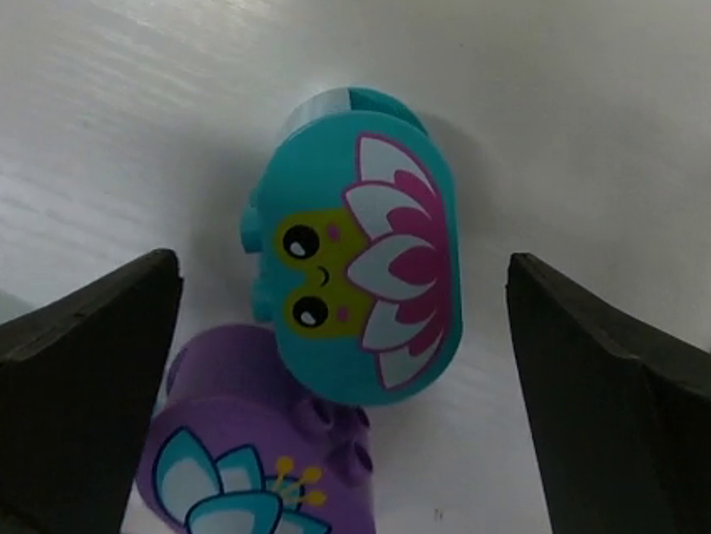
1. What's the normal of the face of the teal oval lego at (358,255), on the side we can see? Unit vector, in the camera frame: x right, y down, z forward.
[0.02, 0.40, -0.92]
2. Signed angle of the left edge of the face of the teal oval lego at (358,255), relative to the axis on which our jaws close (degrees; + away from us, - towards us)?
-3
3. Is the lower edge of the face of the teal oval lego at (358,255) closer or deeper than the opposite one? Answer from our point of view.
deeper
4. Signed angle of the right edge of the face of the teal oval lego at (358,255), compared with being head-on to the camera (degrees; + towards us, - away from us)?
-2
